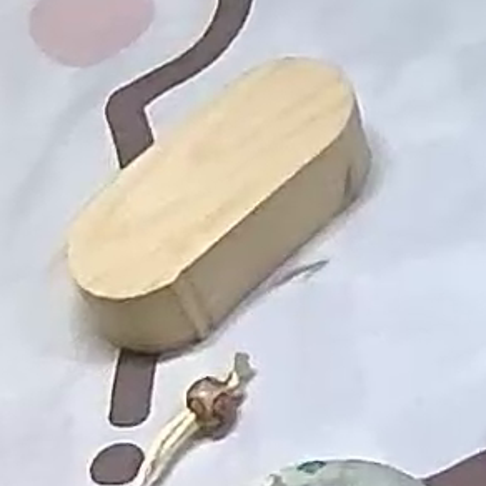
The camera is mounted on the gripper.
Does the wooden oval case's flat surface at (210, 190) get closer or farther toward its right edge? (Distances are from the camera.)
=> closer
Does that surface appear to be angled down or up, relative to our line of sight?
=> up
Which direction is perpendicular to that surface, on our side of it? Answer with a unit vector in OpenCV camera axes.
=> (-0.26, -0.61, -0.75)
